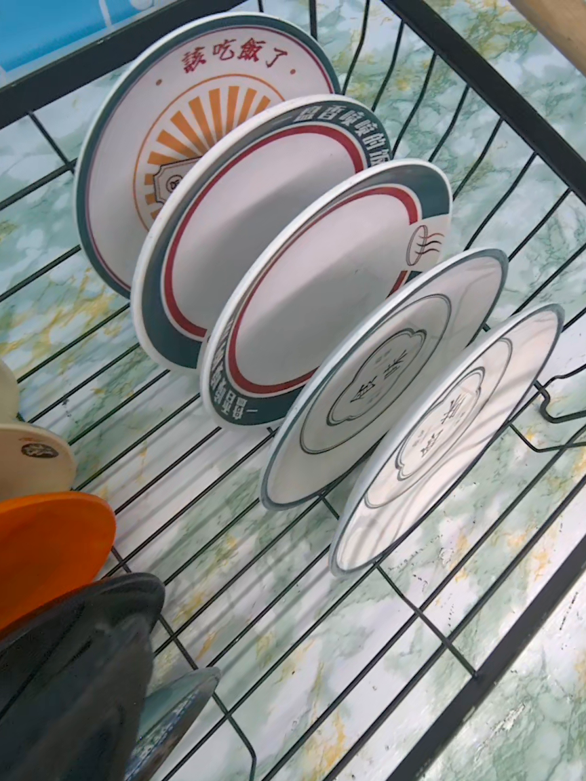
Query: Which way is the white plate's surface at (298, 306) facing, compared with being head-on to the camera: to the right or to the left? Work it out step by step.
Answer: Normal (right, down, forward): [0.68, 0.60, -0.41]
Result: right
